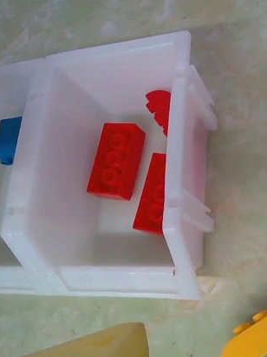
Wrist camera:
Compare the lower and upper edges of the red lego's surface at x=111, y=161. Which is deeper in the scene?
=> The upper edge
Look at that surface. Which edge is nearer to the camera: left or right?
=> The right edge
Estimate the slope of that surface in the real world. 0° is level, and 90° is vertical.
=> 9 degrees
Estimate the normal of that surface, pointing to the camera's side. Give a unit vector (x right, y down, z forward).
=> x=-0.38, y=-0.28, z=-0.88
